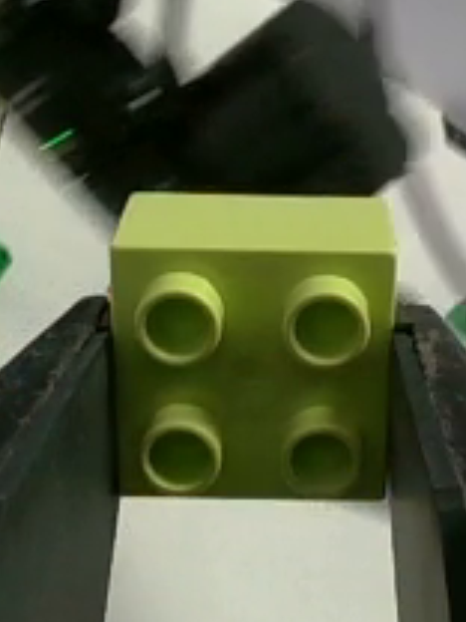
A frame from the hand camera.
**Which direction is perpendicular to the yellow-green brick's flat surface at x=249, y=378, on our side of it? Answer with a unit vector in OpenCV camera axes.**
[-0.05, 0.39, -0.92]

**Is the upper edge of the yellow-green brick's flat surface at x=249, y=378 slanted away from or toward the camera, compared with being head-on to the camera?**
Toward.

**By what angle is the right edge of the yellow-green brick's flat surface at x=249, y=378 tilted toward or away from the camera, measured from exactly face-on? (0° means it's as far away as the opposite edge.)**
2° toward.

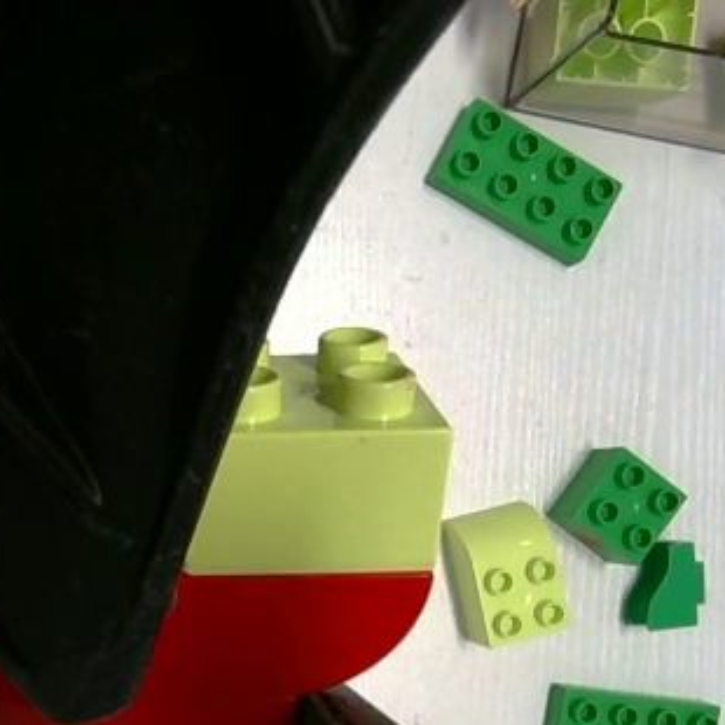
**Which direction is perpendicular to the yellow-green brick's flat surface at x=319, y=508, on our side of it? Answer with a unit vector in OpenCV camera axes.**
[0.19, 0.29, -0.94]

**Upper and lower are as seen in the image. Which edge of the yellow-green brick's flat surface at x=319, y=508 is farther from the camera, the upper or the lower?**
Lower.

